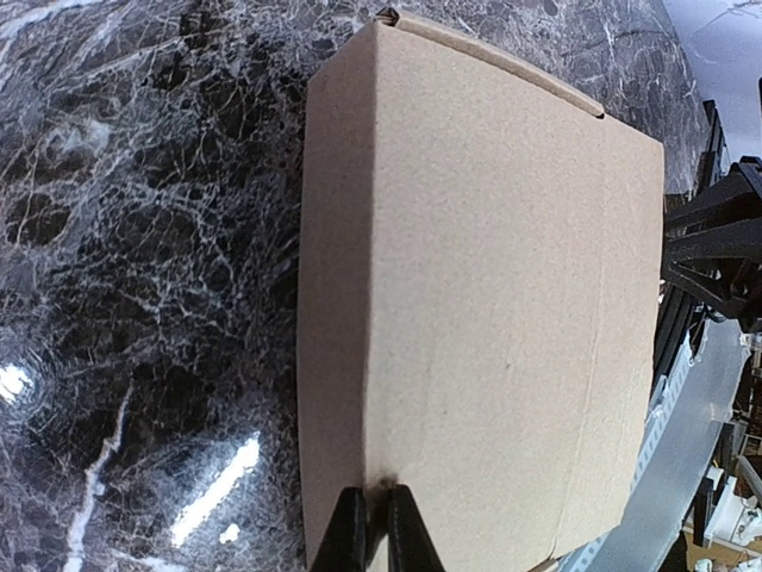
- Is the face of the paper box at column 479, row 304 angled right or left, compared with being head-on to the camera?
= right
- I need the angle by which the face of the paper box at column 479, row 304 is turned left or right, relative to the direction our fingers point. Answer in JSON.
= {"direction": "right", "degrees": 29}
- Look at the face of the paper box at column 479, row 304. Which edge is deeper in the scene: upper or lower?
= the lower edge
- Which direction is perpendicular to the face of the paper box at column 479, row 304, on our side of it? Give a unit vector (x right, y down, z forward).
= (0.48, 0.10, -0.87)
